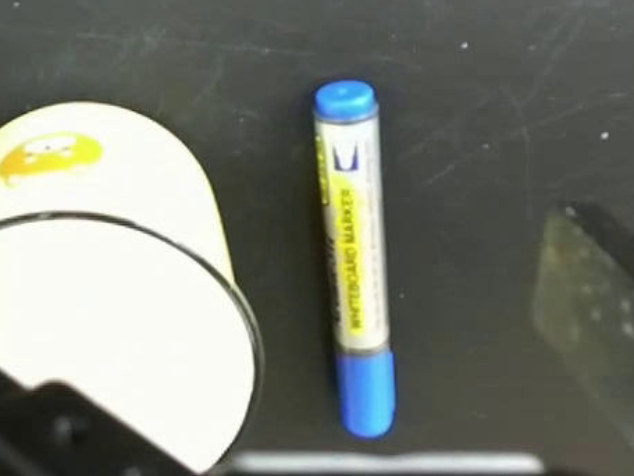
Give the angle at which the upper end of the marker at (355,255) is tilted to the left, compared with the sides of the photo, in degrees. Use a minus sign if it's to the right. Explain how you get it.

Ends: upper (342,80); lower (370,437)
Result: 5

